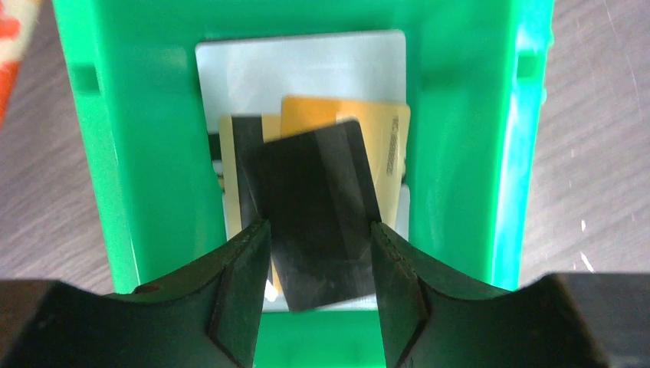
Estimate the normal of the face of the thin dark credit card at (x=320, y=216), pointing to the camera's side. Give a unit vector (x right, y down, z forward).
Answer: [-0.01, 0.25, -0.97]
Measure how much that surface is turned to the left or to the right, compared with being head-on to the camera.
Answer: left by 1°
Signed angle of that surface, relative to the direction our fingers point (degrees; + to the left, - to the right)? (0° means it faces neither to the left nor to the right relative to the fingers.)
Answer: 1
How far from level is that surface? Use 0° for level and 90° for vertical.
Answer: 1°
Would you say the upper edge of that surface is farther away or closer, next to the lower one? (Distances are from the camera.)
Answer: closer
